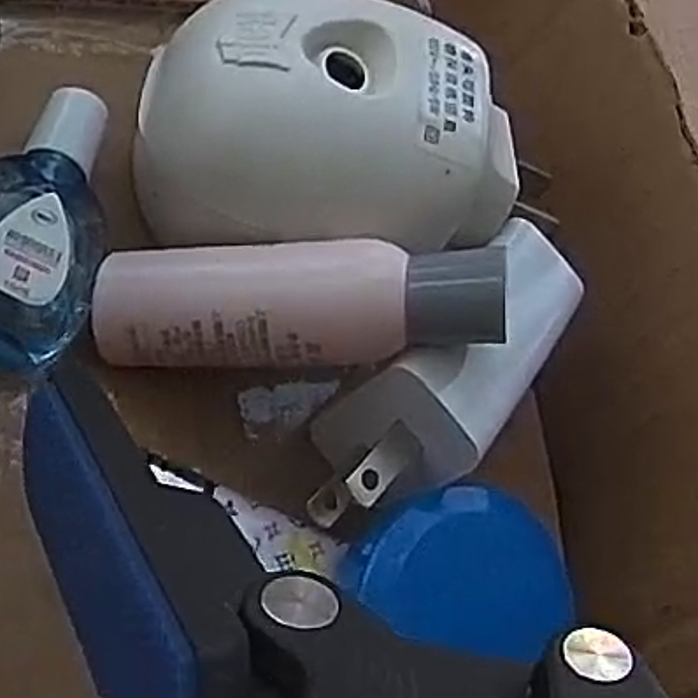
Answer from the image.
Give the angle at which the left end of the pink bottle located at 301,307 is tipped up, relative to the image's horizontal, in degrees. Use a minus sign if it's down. -3
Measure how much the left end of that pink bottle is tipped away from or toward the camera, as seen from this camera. Away by 12°.
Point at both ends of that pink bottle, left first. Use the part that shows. 92,314 and 507,294
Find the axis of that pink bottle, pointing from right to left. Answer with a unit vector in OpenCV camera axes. x=-0.99, y=0.02, z=0.15
